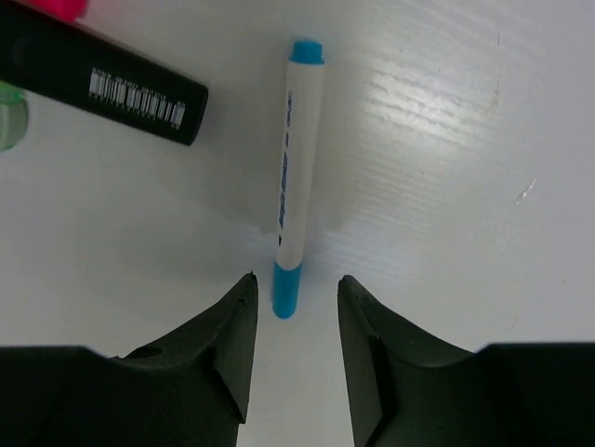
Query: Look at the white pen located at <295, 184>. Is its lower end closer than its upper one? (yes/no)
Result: No
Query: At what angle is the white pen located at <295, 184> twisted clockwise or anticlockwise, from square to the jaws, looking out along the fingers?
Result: Clockwise by 6°
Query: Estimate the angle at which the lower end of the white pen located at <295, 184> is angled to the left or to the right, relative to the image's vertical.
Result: Left by 5°
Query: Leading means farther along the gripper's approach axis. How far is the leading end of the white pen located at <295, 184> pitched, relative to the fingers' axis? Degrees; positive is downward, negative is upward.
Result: -67
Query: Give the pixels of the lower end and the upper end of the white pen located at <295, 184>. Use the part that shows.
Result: <282, 319> and <308, 39>
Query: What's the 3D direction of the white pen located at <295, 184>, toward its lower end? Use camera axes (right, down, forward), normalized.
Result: [-0.09, 0.90, 0.43]
